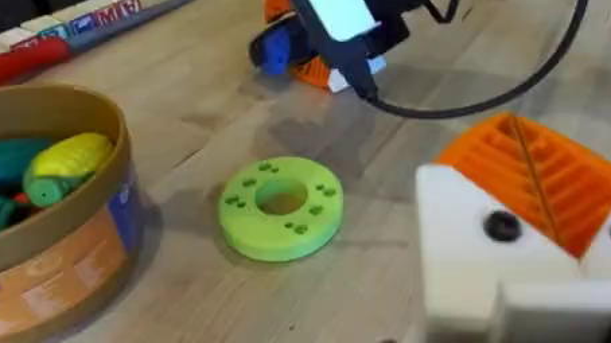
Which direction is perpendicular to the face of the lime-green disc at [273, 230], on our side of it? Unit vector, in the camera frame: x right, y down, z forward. x=-0.05, y=-0.72, z=-0.70
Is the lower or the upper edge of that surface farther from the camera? the upper edge
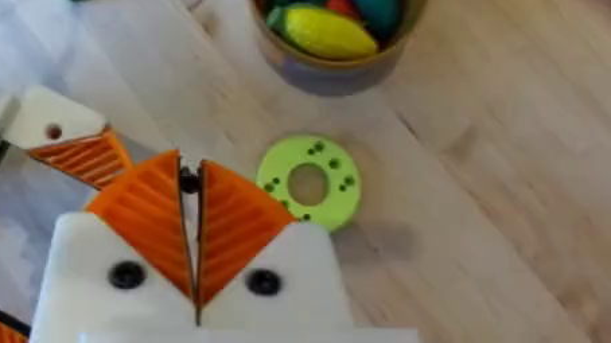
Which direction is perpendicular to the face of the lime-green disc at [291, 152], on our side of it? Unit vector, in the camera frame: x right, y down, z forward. x=0.13, y=-0.08, z=-0.99
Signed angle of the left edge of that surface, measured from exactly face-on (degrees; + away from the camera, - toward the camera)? -6
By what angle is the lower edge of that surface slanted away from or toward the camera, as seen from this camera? toward the camera by 7 deg
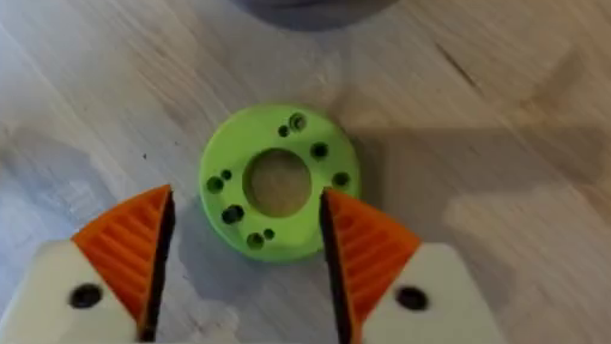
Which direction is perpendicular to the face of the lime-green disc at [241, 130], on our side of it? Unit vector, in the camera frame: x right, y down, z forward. x=-0.07, y=0.04, z=-1.00
